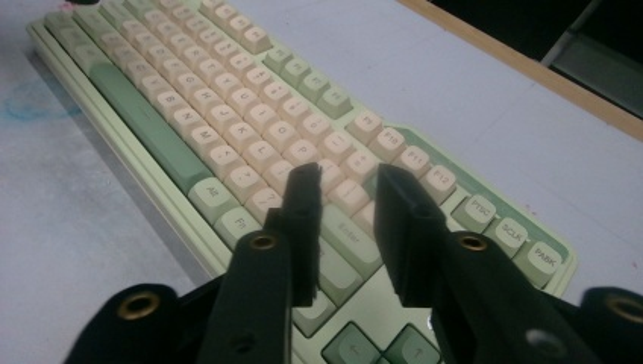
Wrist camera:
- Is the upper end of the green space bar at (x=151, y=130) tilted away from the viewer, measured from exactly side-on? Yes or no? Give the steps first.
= Ends: upper (x=96, y=66); lower (x=198, y=184)
Axis, lower to upper (right, down, forward): (-0.69, -0.64, 0.34)
Result: Yes
